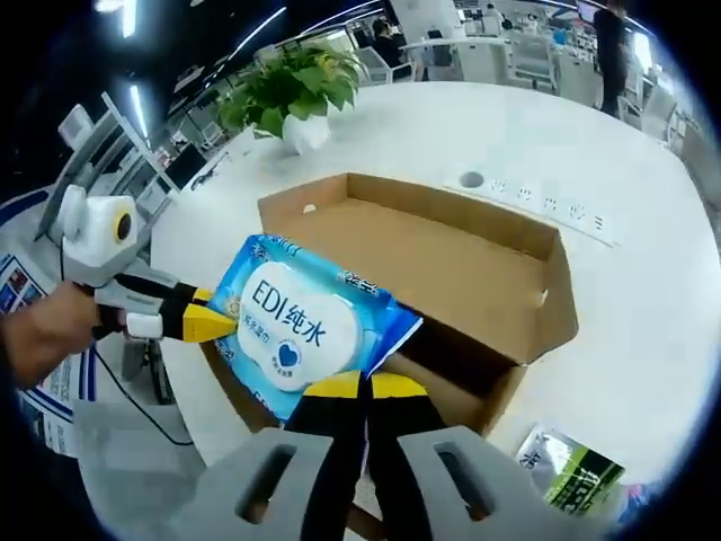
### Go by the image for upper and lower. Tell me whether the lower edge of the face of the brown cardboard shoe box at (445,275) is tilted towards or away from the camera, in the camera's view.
Towards

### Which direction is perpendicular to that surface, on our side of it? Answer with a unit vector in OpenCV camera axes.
[-0.02, -0.82, -0.57]

